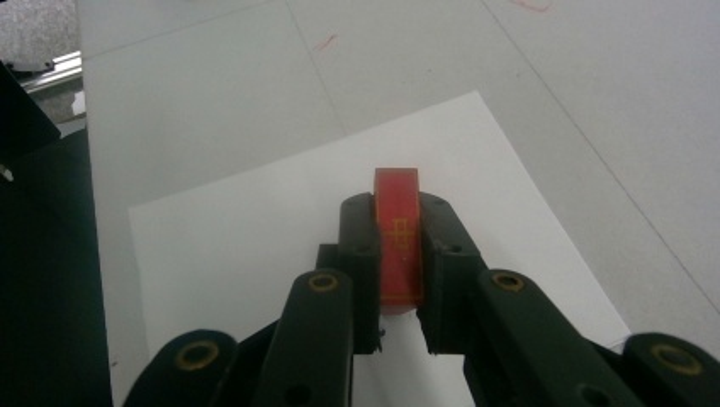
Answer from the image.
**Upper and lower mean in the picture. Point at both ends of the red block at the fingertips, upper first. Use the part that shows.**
column 395, row 168 and column 403, row 314

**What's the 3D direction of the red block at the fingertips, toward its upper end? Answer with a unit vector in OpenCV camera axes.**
[-0.01, -0.93, 0.38]

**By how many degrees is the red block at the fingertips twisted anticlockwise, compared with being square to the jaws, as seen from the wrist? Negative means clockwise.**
1

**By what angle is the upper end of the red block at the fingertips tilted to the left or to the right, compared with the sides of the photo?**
3° to the left.

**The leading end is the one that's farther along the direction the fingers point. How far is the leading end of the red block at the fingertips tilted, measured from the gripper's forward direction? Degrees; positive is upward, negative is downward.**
50

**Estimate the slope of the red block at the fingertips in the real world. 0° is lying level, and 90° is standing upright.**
2°.

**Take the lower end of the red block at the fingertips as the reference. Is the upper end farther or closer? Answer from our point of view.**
Farther.

